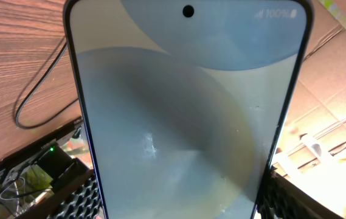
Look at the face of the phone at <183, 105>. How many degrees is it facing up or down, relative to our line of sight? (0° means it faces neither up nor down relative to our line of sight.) down by 24°
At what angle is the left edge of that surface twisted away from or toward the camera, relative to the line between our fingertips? away by 2°
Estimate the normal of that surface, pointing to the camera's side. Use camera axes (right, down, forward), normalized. x=-0.04, y=0.42, z=-0.91
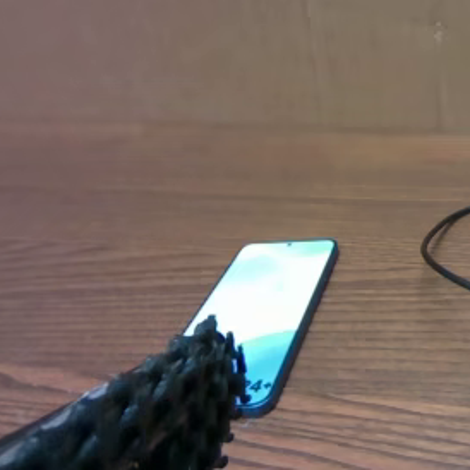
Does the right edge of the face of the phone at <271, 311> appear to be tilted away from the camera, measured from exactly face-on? no
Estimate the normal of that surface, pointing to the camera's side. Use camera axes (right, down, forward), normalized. x=-0.27, y=-0.83, z=-0.48
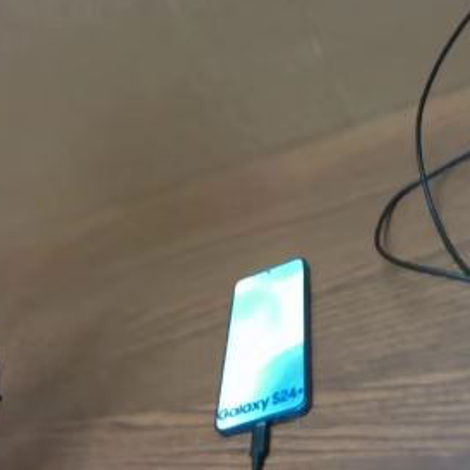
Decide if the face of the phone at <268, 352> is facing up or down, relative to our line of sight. up
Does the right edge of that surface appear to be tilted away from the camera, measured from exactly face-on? no
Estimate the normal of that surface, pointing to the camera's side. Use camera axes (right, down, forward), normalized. x=-0.51, y=-0.70, z=-0.49
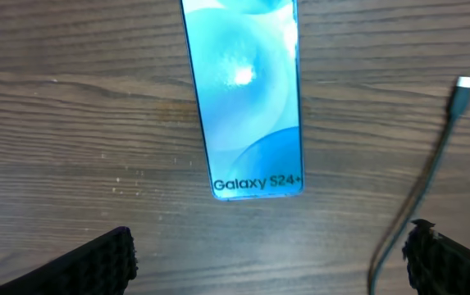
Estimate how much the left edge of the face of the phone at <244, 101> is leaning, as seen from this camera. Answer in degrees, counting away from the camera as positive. 5
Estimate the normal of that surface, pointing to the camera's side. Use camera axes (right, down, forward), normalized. x=-0.12, y=0.32, z=-0.94
